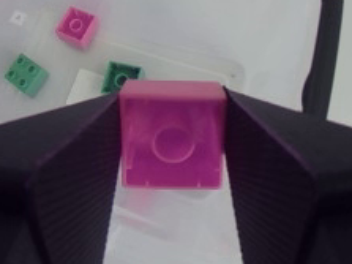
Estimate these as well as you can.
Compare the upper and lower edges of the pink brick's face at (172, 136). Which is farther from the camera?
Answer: the lower edge
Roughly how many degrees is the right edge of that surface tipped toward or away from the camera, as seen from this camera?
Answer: 3 degrees toward the camera
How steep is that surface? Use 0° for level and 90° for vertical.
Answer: 32 degrees
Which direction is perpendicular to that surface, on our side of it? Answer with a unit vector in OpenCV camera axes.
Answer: x=-0.03, y=0.42, z=-0.91
